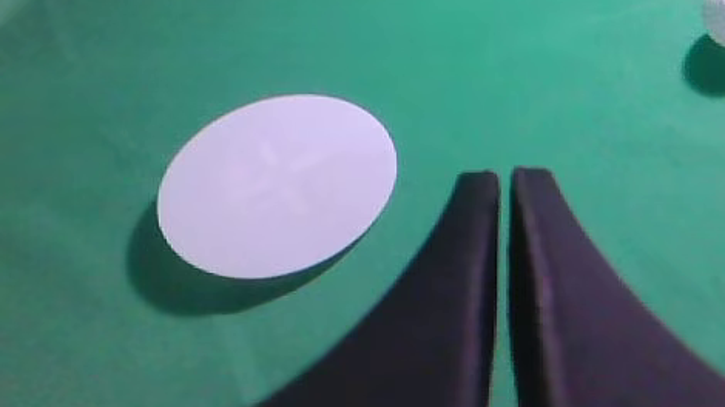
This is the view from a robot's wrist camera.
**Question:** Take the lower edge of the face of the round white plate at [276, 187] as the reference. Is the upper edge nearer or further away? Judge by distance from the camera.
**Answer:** Further away

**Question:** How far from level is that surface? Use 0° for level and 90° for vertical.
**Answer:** 6°

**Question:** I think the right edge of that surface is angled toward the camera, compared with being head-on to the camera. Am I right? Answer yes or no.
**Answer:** Yes

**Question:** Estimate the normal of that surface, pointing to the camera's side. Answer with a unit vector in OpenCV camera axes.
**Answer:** [-0.18, -0.61, -0.77]

